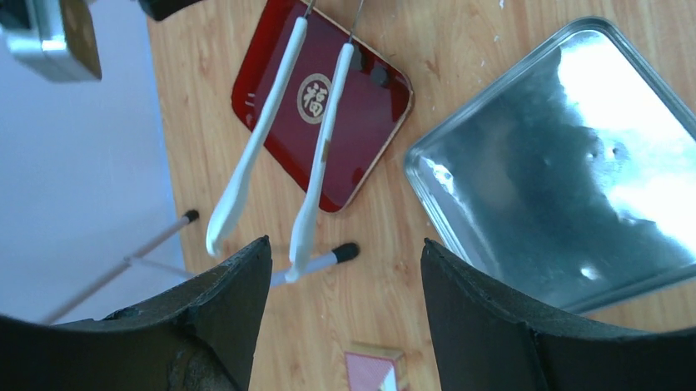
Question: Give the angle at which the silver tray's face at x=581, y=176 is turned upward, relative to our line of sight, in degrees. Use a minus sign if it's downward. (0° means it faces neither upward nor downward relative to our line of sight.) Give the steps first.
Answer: Normal (right, down, forward): x=-0.60, y=0.06, z=-0.80
Result: -1

